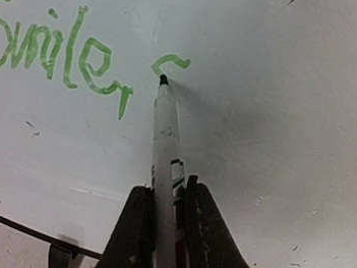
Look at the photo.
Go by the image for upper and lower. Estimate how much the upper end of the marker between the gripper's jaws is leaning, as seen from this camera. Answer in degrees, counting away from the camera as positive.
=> 51
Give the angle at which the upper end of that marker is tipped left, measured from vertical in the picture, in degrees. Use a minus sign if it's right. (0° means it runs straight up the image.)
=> 2
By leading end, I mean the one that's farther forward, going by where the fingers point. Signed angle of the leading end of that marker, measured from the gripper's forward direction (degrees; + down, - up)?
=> 6
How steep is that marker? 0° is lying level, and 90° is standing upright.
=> 27°
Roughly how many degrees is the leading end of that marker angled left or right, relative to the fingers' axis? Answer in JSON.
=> {"direction": "left", "degrees": 1}
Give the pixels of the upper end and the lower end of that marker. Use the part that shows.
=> 163,74 and 170,267
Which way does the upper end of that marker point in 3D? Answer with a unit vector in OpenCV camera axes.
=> [-0.05, -0.61, 0.79]
